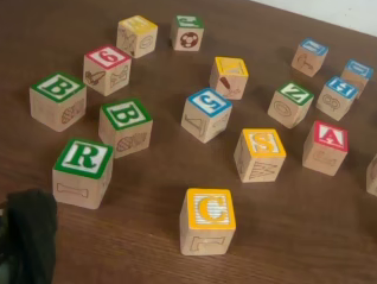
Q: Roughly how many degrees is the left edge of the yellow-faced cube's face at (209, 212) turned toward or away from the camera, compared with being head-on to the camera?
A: Toward by 13°.
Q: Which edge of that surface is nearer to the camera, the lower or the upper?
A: Lower.
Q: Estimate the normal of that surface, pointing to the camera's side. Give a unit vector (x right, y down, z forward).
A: (0.16, -0.67, -0.73)
